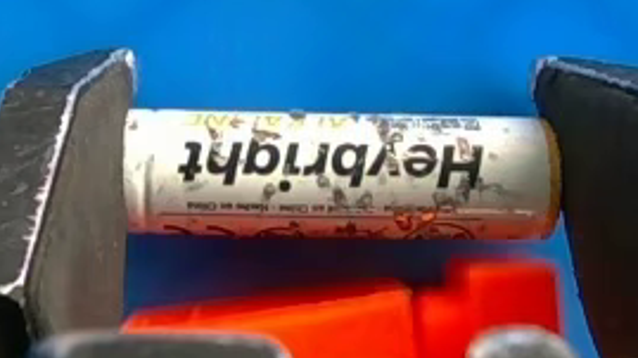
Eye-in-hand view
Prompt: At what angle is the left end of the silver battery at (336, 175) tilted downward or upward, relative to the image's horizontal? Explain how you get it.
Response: Ends: left (120, 163); right (558, 187)
Result: 3° up

